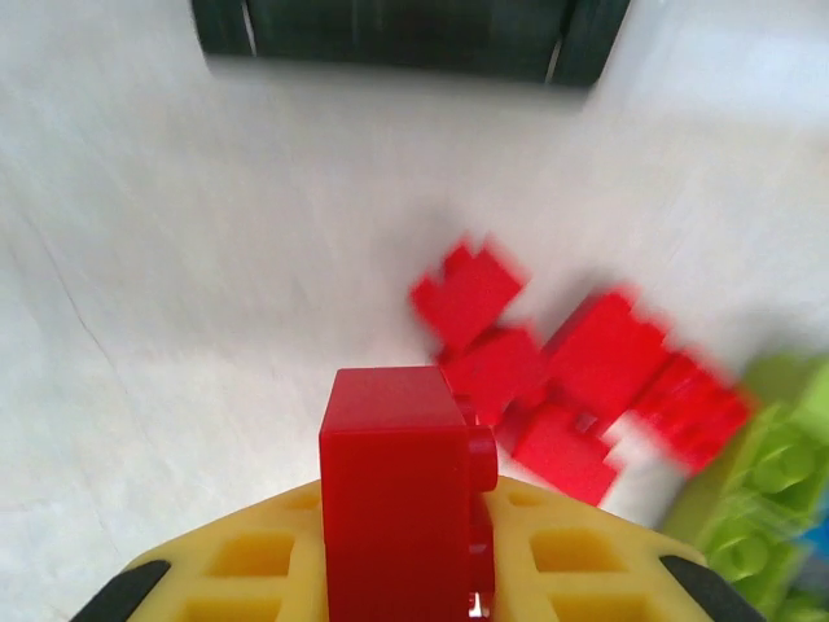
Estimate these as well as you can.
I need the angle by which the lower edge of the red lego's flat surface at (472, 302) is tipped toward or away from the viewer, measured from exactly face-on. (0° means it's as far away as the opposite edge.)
5° toward the viewer

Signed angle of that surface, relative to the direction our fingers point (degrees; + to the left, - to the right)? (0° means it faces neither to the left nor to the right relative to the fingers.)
-1

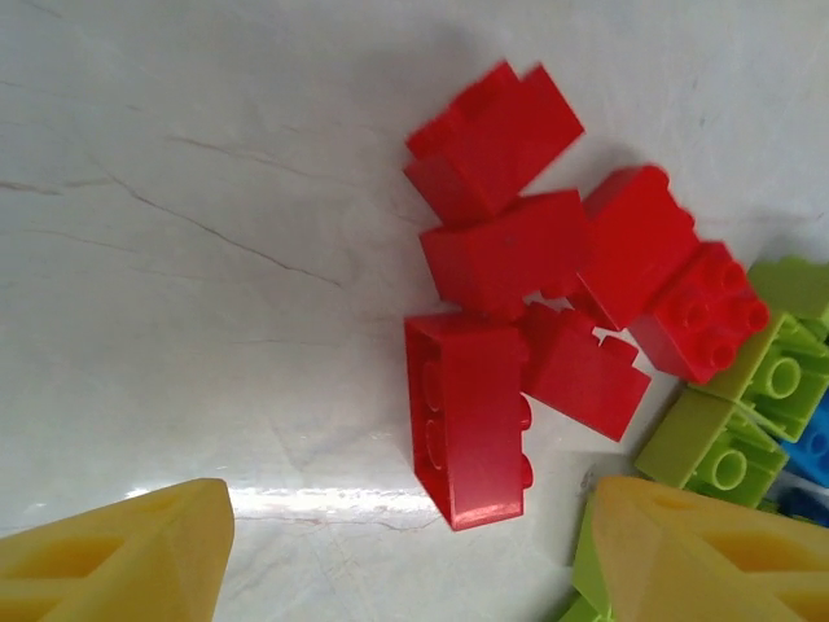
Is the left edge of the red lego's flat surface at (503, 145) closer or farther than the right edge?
closer

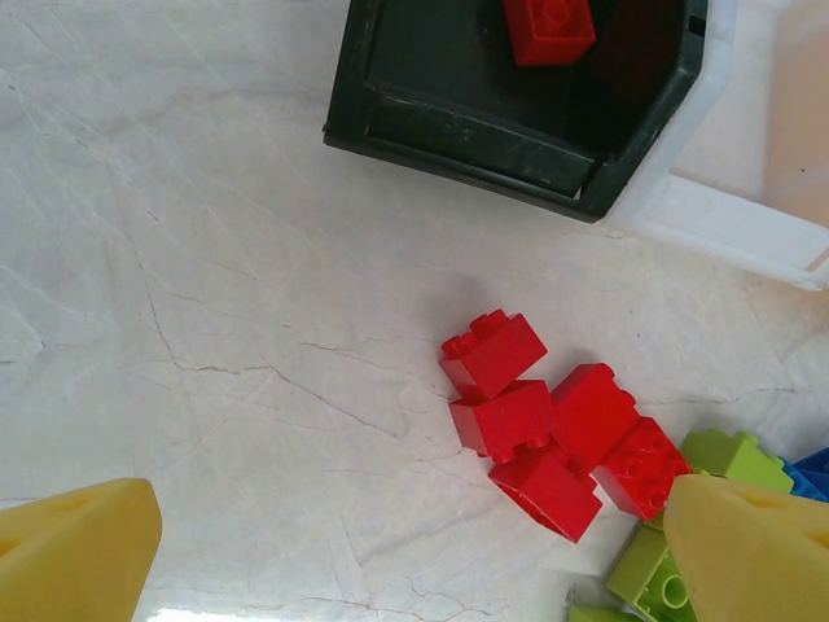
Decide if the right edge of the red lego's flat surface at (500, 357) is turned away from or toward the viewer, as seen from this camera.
away from the viewer

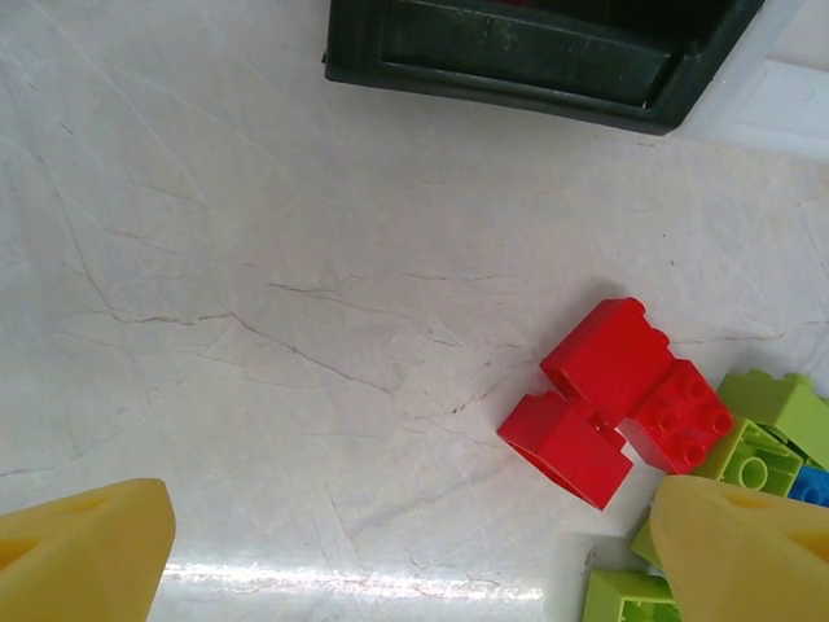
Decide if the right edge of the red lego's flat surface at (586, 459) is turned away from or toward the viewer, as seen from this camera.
away from the viewer

